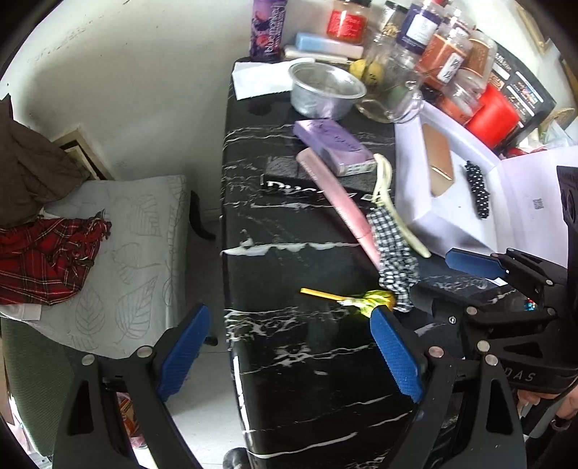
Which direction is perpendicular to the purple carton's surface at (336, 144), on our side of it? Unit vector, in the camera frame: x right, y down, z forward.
[0.12, -0.57, -0.81]
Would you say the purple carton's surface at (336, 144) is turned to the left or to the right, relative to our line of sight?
right
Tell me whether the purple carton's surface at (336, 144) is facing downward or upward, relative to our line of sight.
up
